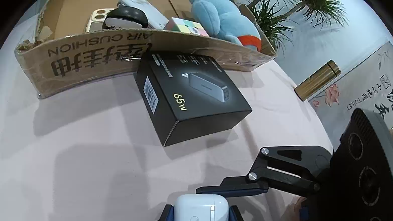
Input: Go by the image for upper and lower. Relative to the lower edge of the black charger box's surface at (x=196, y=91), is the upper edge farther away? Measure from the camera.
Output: yes
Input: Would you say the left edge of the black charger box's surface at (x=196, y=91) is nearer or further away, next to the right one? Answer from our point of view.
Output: nearer
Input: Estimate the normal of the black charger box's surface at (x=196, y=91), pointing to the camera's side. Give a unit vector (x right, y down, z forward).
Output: x=0.40, y=-0.60, z=-0.69
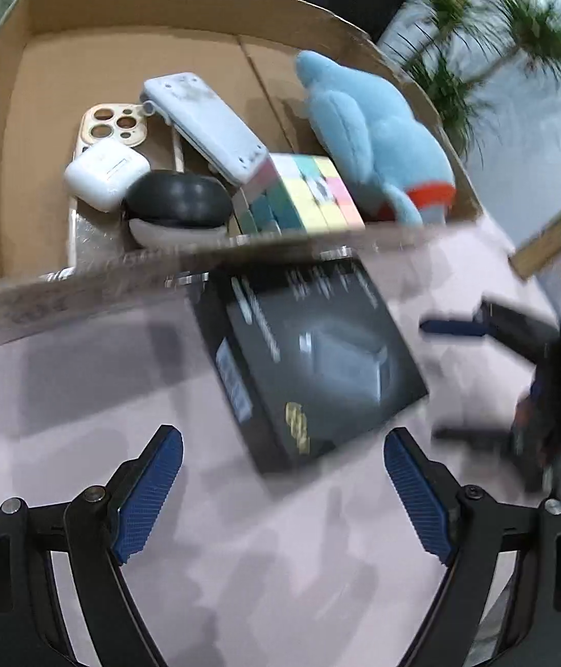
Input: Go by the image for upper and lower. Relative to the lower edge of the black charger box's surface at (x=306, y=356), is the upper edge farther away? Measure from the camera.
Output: yes
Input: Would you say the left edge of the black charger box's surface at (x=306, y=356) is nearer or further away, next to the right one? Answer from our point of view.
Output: nearer
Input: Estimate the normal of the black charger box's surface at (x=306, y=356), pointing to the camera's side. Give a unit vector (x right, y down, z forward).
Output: x=0.36, y=-0.43, z=-0.82
